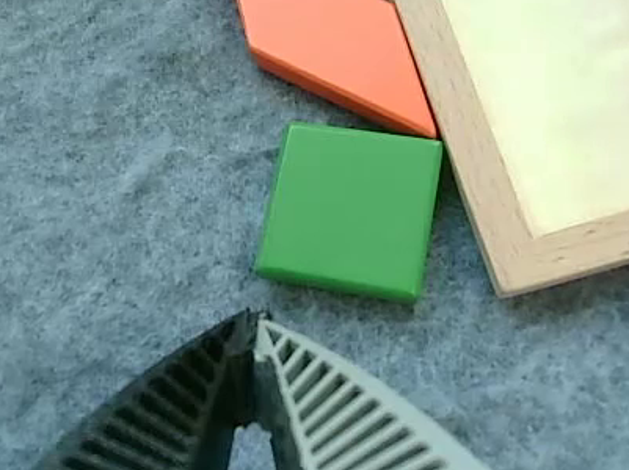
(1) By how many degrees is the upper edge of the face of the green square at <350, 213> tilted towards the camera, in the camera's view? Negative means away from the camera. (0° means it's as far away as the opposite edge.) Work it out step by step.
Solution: Normal (right, down, forward): [-0.12, -0.26, -0.96]
Result: -17
